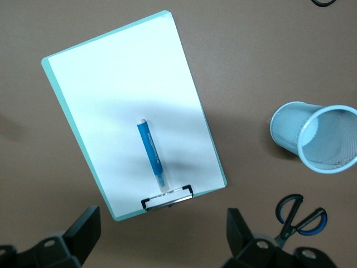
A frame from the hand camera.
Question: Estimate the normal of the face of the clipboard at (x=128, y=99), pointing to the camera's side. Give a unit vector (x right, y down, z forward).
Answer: [-0.02, 0.20, -0.98]

